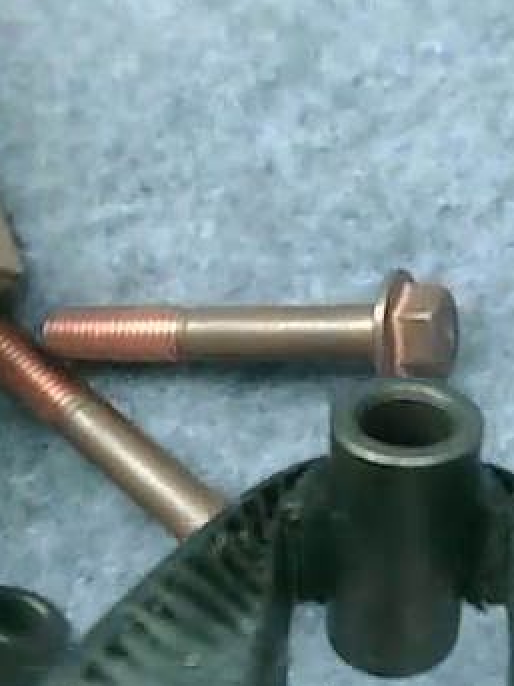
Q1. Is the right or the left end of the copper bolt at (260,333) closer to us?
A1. Right

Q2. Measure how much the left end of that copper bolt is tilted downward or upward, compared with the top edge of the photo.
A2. 2° down

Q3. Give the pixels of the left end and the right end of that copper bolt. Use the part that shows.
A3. (43,340) and (457,326)

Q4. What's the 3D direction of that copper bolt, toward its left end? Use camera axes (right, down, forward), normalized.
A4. x=-0.86, y=0.02, z=0.51

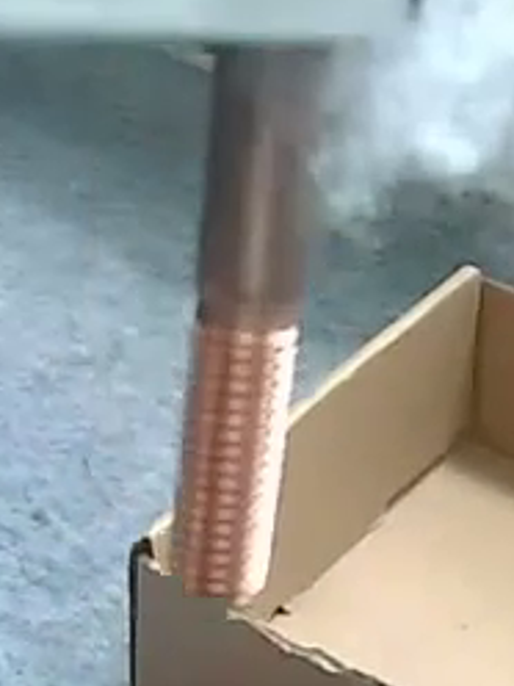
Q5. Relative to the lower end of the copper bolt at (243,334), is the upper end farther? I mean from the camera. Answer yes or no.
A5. No

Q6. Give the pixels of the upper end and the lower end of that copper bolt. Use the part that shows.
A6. (272,44) and (217,600)

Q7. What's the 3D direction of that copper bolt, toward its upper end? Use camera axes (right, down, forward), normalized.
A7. x=0.10, y=-0.93, z=-0.34

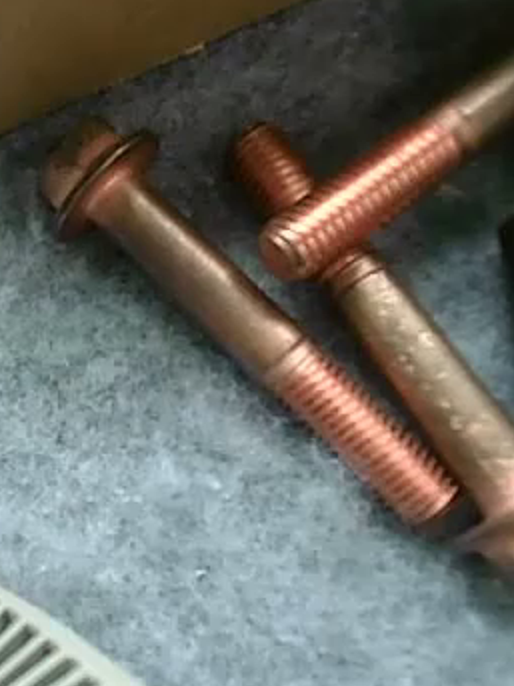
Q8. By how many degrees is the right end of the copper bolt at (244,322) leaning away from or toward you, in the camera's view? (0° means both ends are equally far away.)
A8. 4° toward

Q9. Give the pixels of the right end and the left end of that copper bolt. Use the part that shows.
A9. (443,513) and (61,145)

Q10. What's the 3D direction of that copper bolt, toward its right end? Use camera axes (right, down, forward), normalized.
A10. x=0.70, y=0.71, z=-0.04

